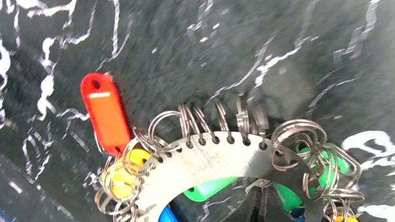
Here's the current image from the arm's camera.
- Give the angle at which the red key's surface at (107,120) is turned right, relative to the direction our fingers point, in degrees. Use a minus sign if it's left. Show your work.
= Normal (right, down, forward): (-0.40, 0.25, -0.88)
Fingers: (0.18, -0.65, 0.74)
Result: -11
